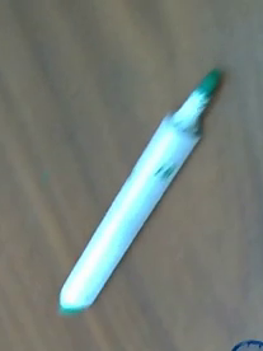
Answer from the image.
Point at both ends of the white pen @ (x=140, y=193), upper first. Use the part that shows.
(x=217, y=70) and (x=65, y=314)
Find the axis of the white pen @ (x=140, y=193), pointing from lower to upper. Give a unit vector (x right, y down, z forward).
[0.46, -0.76, -0.46]
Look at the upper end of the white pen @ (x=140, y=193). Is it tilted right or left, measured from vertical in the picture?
Right
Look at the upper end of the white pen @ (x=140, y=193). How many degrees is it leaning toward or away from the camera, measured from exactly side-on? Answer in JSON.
{"direction": "toward", "degrees": 31}
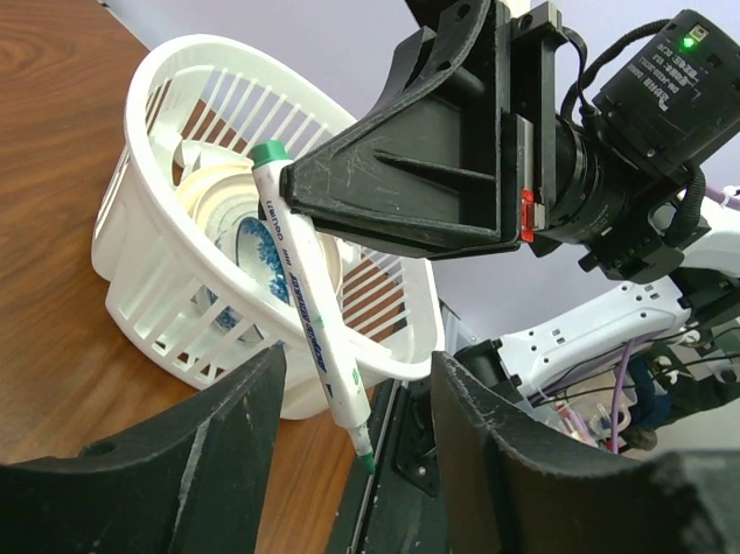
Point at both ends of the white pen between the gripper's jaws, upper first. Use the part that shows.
(x=258, y=144) and (x=376, y=471)
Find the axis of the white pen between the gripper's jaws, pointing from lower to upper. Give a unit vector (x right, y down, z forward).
[-0.32, -0.94, -0.12]
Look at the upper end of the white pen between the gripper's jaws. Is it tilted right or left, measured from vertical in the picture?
Left
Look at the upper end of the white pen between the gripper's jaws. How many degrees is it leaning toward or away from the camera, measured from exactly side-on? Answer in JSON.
{"direction": "toward", "degrees": 9}
